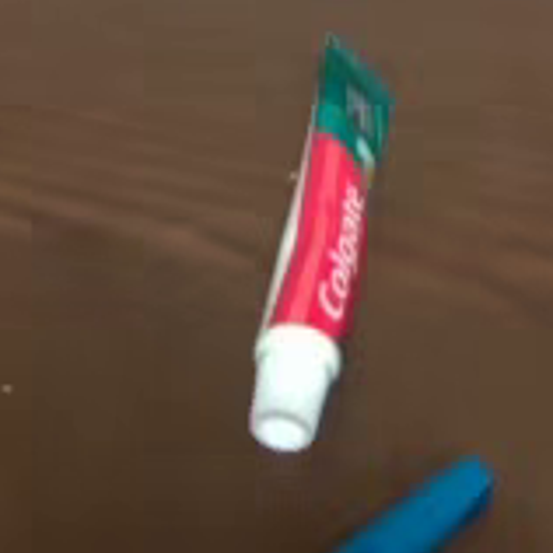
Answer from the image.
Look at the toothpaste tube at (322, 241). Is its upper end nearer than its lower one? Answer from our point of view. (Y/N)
N
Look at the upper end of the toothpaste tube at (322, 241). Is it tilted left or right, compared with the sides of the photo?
Right.
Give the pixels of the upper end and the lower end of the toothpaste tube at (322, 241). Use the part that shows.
(366, 47) and (274, 449)
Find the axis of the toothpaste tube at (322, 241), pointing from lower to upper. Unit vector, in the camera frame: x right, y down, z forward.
[0.20, -0.72, 0.67]
